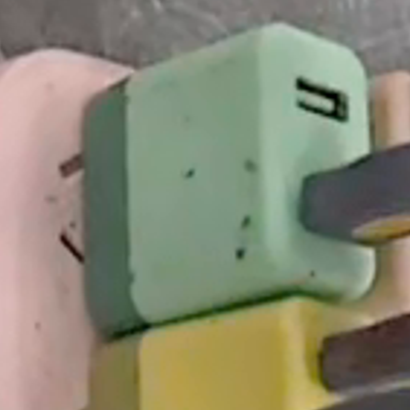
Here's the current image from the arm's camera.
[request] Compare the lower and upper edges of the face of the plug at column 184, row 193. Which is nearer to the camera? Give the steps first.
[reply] Normal (right, down, forward): [-0.66, -0.19, -0.72]
Result: Lower
